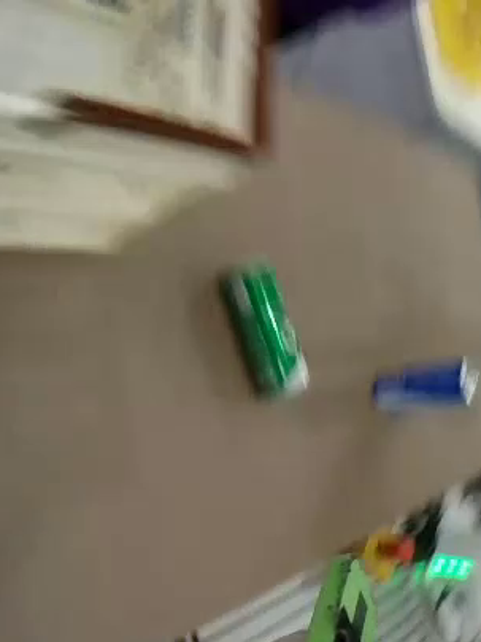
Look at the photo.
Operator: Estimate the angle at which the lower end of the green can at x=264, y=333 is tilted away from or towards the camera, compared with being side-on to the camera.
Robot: Towards the camera by 2°.
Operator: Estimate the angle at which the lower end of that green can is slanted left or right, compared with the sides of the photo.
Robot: Right by 20°.
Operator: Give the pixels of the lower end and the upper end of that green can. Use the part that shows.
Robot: x=288, y=398 and x=241, y=267
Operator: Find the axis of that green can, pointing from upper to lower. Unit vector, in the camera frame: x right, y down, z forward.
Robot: [0.34, 0.94, -0.07]
